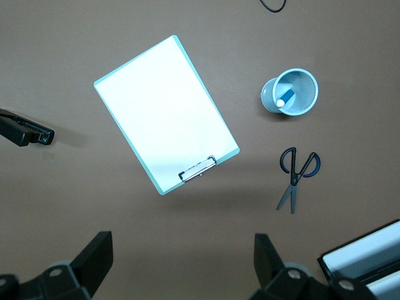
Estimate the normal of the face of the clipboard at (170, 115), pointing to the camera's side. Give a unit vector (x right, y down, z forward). (-0.01, 0.12, -0.99)
